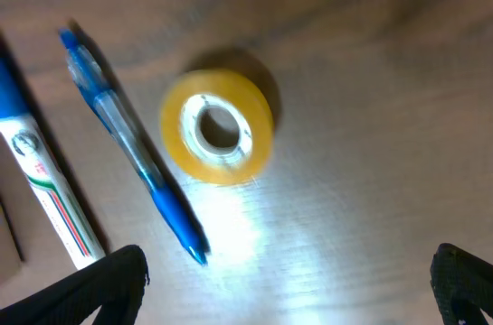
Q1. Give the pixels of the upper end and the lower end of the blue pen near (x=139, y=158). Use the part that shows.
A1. (x=59, y=30) and (x=205, y=264)

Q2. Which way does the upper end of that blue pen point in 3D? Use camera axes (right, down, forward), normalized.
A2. [-0.43, -0.87, -0.25]

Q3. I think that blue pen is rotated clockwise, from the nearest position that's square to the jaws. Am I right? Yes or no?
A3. No.

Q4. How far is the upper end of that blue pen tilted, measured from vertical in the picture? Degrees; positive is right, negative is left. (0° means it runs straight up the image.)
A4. -32

